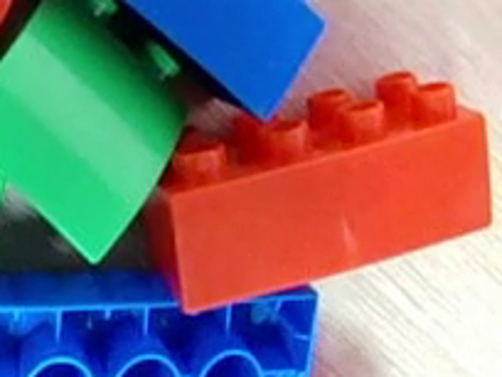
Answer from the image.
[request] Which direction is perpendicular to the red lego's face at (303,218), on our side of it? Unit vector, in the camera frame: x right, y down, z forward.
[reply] x=0.30, y=0.18, z=-0.94
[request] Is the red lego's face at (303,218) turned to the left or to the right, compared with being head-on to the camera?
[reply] to the right
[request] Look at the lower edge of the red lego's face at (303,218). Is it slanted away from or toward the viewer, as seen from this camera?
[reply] away from the viewer
